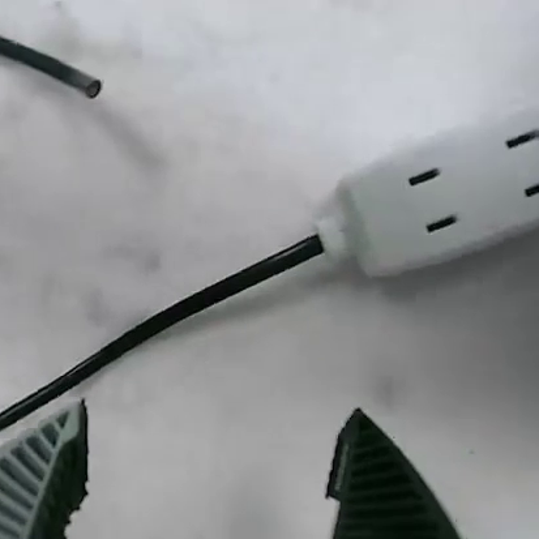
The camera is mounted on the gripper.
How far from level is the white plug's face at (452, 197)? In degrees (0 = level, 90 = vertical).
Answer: 1 deg
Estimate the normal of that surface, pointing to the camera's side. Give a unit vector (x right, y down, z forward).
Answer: [-0.10, 0.03, -0.99]
